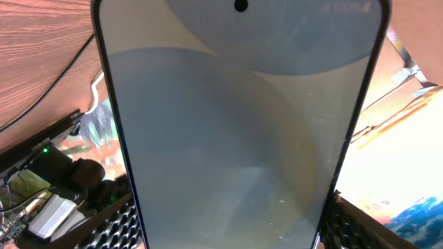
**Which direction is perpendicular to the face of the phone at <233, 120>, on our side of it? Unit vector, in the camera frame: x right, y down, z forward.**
[-0.03, 0.44, -0.90]

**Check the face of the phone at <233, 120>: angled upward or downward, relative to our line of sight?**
Down.

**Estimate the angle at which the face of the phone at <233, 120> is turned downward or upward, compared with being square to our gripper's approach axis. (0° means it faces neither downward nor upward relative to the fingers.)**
0 degrees.

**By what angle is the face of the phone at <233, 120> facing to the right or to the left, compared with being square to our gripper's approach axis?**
Left by 2 degrees.

